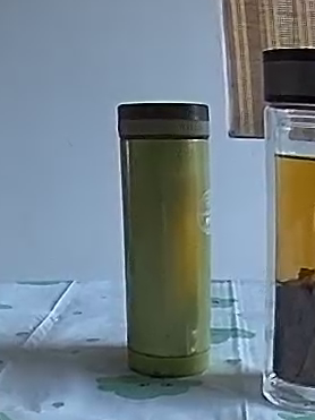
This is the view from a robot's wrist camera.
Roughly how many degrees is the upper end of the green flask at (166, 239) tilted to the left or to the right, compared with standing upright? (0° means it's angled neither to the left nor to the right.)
0°
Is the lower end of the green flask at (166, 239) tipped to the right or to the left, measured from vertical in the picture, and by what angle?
right by 2°
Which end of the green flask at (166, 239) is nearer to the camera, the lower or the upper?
upper
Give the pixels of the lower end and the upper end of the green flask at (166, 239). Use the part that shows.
(169, 377) and (159, 102)
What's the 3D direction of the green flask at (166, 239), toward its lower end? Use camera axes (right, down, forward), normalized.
(0.03, 1.00, 0.09)
